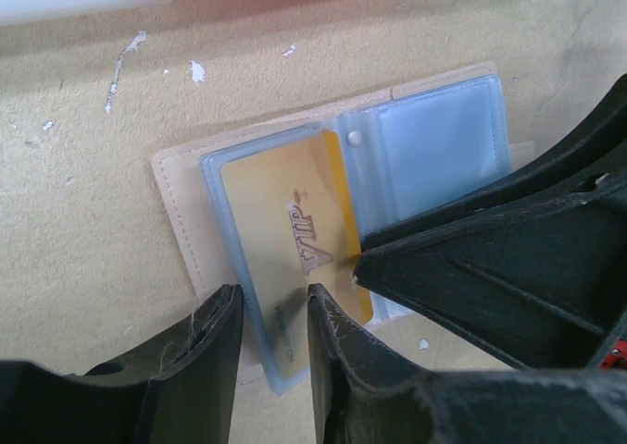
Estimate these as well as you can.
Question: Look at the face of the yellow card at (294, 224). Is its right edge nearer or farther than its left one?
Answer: farther

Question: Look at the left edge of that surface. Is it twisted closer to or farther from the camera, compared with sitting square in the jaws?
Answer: closer to the camera

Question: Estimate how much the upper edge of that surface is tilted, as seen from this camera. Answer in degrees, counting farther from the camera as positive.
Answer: -8

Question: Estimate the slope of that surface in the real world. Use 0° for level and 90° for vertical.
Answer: 2 deg

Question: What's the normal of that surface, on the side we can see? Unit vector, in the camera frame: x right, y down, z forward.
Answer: x=0.36, y=0.13, z=-0.92

